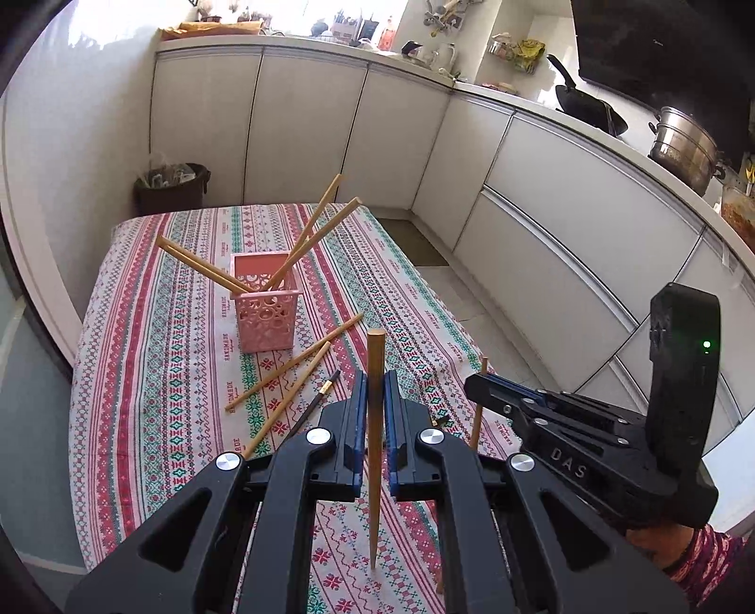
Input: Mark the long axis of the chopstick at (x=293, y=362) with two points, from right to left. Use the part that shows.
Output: (x=363, y=313) and (x=224, y=409)
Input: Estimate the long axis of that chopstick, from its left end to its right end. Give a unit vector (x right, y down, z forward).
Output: (0.59, -0.41, 0.69)
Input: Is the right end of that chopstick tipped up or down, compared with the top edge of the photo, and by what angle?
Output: 35 deg up
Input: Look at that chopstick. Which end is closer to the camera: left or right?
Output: The left end
